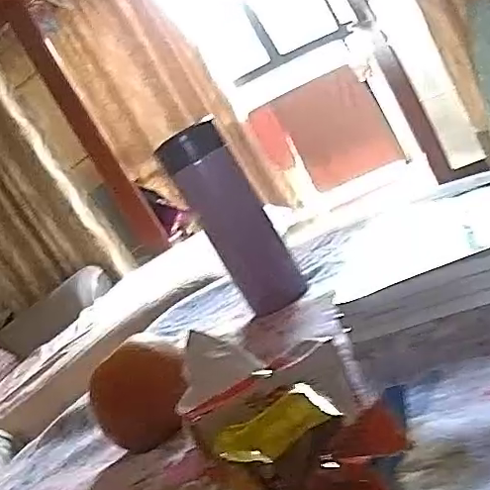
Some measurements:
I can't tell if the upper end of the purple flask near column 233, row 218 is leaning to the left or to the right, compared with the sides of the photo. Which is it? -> left
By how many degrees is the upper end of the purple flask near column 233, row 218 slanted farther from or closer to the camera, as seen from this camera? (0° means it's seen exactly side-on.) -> 4 deg closer
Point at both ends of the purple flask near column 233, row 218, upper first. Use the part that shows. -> column 185, row 129 and column 281, row 308
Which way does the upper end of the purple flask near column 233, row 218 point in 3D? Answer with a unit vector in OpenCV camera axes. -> x=-0.47, y=-0.87, z=-0.12
